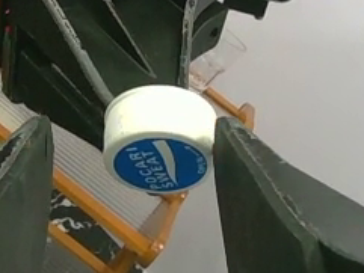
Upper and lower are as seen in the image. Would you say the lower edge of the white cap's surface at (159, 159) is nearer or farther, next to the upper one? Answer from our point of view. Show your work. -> Normal (right, down, forward): (-0.04, 0.76, -0.65)
Result: farther
